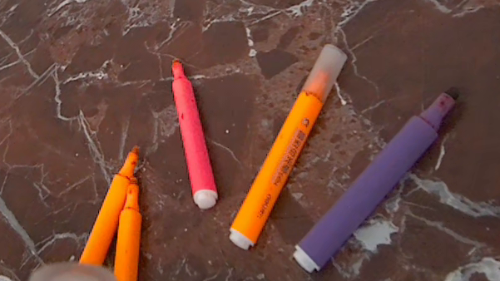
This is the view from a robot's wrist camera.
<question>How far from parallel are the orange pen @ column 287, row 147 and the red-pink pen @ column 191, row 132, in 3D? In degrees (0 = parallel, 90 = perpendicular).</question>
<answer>46 degrees</answer>
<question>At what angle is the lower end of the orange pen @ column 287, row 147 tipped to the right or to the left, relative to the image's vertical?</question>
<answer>left by 26 degrees</answer>
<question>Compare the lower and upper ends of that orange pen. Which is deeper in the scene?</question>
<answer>upper</answer>
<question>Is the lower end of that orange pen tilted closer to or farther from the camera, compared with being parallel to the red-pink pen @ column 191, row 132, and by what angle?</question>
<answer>farther by 19 degrees</answer>
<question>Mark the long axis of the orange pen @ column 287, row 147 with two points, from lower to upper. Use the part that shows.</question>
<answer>column 238, row 247 and column 336, row 47</answer>
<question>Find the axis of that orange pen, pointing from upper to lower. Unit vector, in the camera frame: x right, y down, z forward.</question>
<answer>x=-0.47, y=0.85, z=-0.24</answer>
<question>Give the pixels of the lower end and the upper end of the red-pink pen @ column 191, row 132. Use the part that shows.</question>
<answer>column 208, row 209 and column 176, row 60</answer>
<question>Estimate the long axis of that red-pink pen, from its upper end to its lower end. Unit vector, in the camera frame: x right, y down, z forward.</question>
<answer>x=0.23, y=0.78, z=-0.58</answer>
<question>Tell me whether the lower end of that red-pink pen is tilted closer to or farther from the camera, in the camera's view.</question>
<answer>closer</answer>
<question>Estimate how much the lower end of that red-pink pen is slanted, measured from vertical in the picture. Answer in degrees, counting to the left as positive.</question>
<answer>-12</answer>
